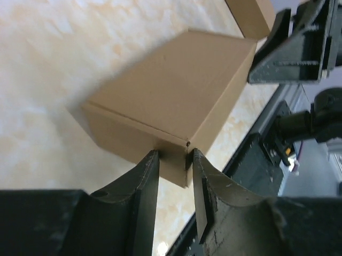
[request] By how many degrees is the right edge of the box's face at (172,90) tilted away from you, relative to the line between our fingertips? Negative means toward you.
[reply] 0
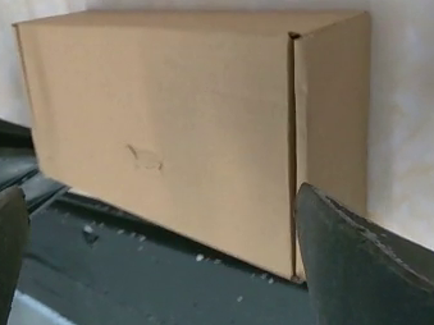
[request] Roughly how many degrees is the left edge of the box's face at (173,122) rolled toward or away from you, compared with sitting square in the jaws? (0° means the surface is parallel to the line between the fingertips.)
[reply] away by 45°
